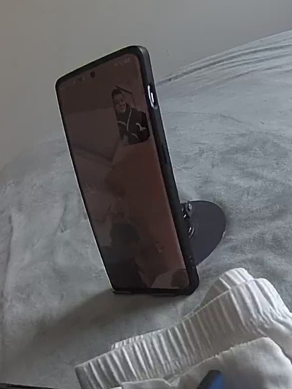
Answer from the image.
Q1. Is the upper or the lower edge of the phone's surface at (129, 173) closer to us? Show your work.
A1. Normal (right, down, forward): (-0.54, 0.30, -0.78)
Result: Upper.

